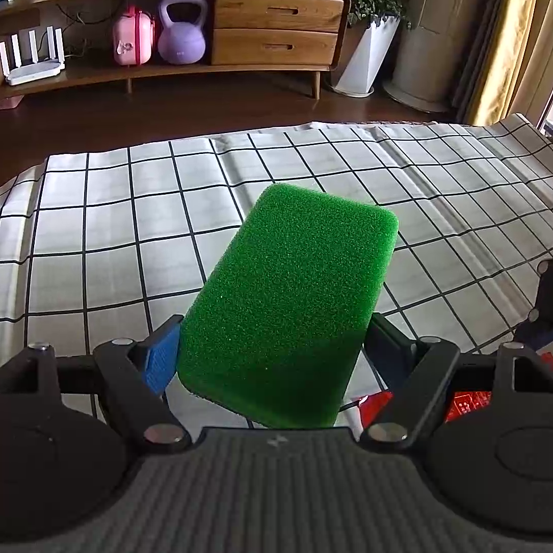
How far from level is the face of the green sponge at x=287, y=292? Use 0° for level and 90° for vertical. 14 deg
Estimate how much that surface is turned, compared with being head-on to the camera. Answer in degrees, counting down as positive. -28
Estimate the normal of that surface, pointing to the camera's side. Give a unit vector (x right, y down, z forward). (-0.07, -0.51, -0.86)
